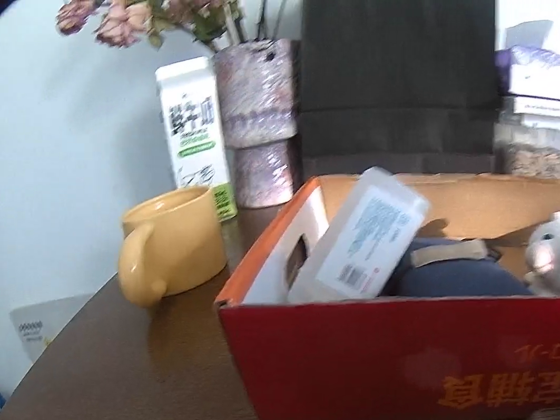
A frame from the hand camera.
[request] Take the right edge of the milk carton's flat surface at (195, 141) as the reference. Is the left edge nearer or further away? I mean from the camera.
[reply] nearer
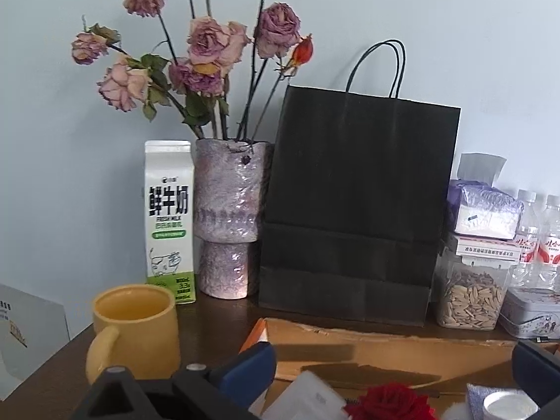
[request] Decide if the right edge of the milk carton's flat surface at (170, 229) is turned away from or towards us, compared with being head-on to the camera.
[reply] away from us
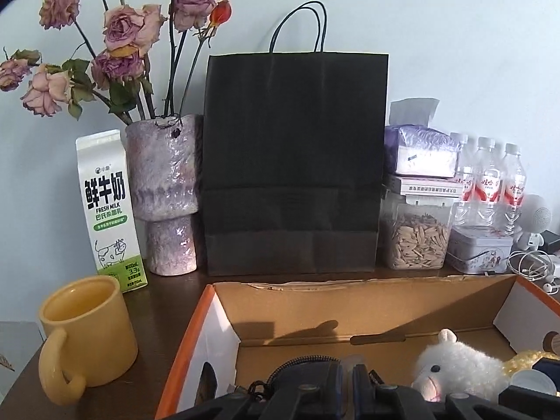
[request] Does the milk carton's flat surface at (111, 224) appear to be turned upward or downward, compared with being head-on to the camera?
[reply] downward
